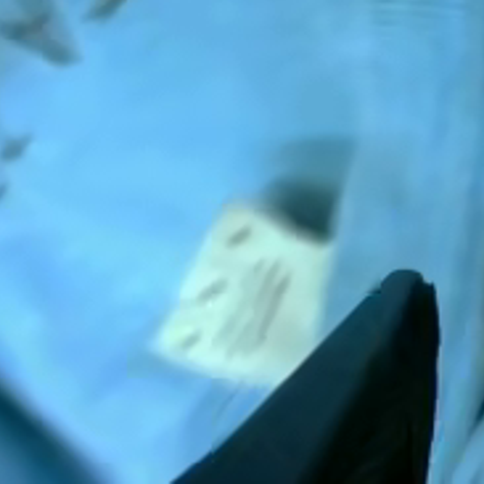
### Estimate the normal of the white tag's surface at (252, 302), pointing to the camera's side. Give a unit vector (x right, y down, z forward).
(-0.67, 0.28, -0.69)

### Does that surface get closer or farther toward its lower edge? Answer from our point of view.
farther

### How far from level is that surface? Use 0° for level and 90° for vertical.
4°

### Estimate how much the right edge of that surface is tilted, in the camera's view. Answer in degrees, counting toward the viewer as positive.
44

